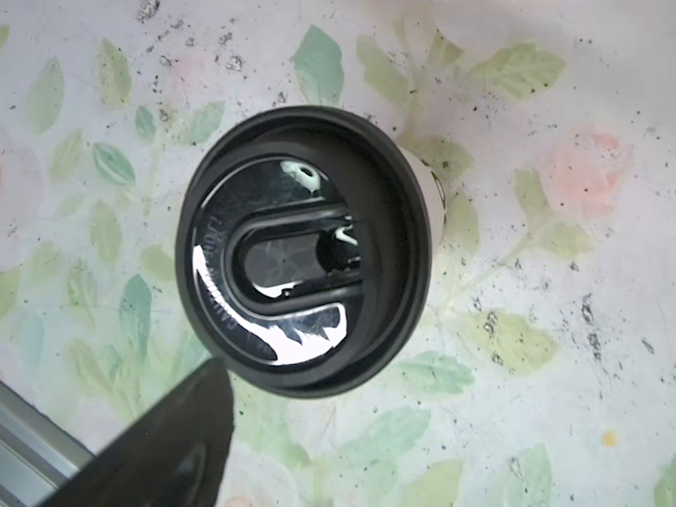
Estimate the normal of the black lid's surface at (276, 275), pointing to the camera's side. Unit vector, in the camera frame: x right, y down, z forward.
(-0.40, 0.21, -0.89)

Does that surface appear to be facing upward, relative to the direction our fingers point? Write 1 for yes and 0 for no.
1

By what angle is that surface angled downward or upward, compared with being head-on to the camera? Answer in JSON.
{"direction": "down", "degrees": 16}

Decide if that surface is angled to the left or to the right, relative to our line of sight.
left

